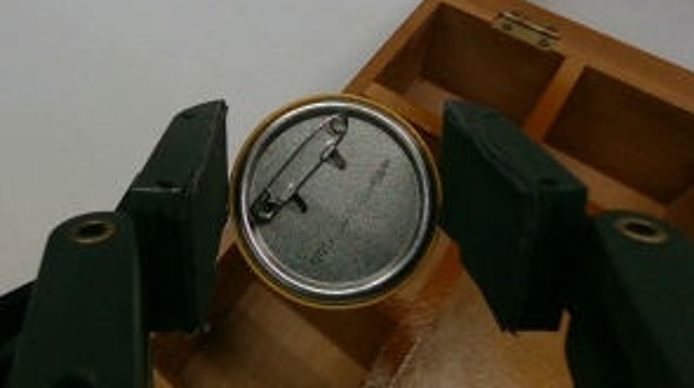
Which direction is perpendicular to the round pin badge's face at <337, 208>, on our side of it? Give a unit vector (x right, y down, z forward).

(0.08, -0.27, -0.96)

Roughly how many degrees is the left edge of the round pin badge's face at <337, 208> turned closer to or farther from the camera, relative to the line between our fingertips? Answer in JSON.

{"direction": "farther", "degrees": 2}

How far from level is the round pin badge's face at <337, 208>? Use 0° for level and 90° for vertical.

11°

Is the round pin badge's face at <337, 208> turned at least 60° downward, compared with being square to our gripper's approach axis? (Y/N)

N

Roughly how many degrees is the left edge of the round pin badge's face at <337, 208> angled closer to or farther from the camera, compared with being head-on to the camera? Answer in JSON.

{"direction": "closer", "degrees": 4}

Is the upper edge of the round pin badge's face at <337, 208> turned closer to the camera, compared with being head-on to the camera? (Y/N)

N

